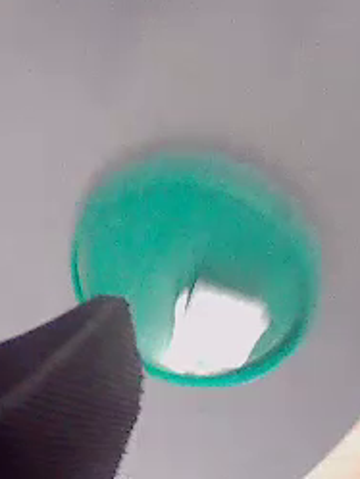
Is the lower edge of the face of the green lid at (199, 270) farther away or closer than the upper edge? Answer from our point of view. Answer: Farther away
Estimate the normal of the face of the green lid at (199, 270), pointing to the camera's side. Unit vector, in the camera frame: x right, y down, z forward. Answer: (-0.02, 0.20, -0.98)
